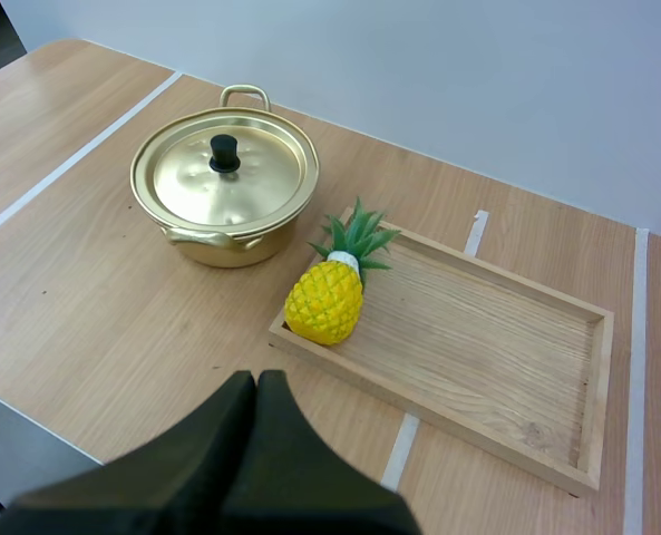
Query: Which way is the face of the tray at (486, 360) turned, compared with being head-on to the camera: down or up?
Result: Up.
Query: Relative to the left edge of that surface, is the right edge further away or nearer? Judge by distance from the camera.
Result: Further away.
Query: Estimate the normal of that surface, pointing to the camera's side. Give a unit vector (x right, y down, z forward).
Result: x=0.08, y=-0.58, z=-0.81
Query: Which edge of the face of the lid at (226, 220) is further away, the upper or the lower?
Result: Upper.
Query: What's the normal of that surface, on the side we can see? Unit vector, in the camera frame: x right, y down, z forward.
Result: x=0.08, y=-0.60, z=-0.80
